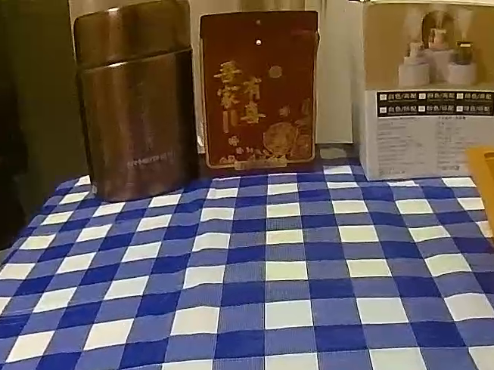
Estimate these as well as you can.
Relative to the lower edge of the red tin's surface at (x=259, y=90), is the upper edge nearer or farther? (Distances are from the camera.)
Nearer
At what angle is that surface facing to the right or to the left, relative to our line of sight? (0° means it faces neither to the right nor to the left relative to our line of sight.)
2° to the left
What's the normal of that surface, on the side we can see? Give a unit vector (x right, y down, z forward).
[-0.03, 0.33, -0.94]
